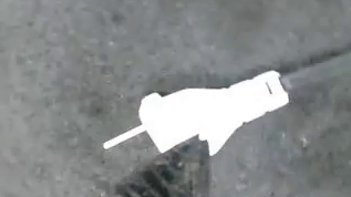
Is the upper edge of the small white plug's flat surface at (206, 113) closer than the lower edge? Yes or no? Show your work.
Normal (right, down, forward): x=-0.11, y=0.57, z=-0.81
Result: Yes
